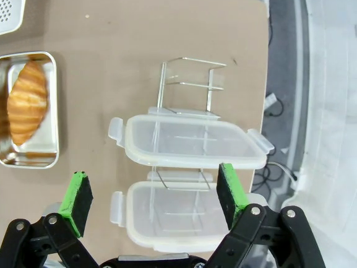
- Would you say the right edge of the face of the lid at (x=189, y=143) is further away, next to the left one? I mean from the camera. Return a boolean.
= True
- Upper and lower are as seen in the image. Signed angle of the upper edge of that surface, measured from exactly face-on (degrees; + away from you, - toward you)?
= 65
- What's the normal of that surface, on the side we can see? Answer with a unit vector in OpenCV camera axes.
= x=0.16, y=-0.91, z=-0.39
